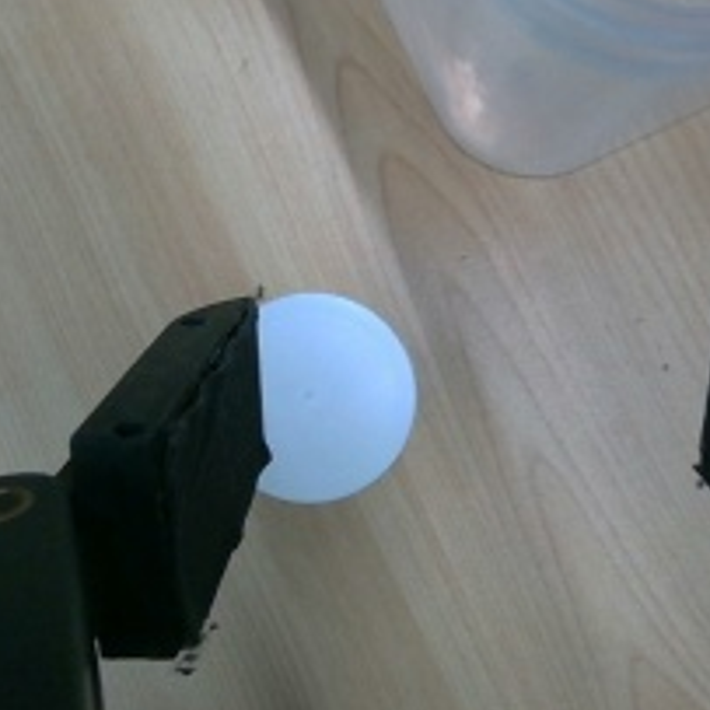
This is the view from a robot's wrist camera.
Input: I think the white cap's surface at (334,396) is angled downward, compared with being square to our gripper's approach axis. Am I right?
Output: no
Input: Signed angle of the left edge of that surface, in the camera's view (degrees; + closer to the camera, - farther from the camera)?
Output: -6
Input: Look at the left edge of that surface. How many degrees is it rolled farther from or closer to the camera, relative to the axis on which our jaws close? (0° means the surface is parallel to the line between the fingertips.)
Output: 0 degrees
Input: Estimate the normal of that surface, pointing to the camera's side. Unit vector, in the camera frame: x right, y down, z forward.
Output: x=-0.08, y=-0.01, z=-1.00
